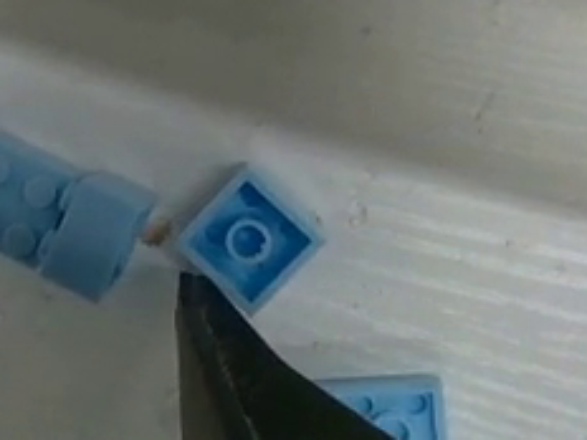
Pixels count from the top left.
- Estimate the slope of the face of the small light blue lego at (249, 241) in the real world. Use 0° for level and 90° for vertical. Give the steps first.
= Normal (right, down, forward): (0.08, 0.08, -0.99)
Up: (-0.03, 0.14, -0.99)
Result: 7 degrees.
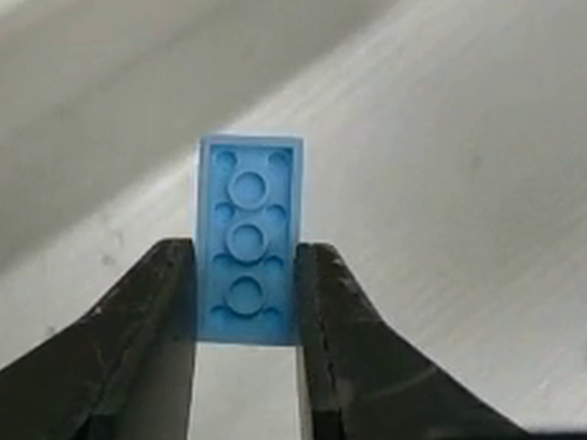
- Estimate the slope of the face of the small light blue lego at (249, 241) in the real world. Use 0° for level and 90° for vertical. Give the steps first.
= Normal (right, down, forward): (0.11, 0.12, -0.99)
Up: (0.10, -0.17, -0.98)
Result: 17 degrees.
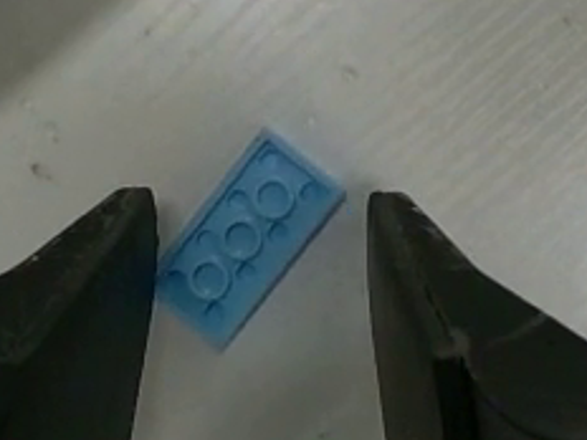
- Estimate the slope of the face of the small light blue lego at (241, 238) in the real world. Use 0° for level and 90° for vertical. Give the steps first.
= Normal (right, down, forward): (0.01, 0.05, -1.00)
Up: (-0.10, 0.08, -0.99)
Result: 6 degrees.
